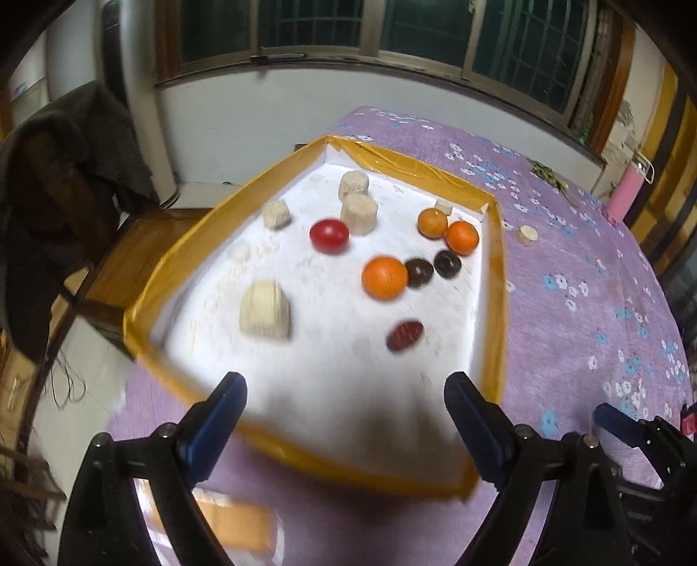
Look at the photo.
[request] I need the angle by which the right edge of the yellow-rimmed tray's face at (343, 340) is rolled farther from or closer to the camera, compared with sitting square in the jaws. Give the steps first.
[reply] Normal (right, down, forward): x=0.14, y=-0.61, z=-0.78
Line between the fingertips: x=1.00, y=0.01, z=0.03
Result: 7 deg farther.
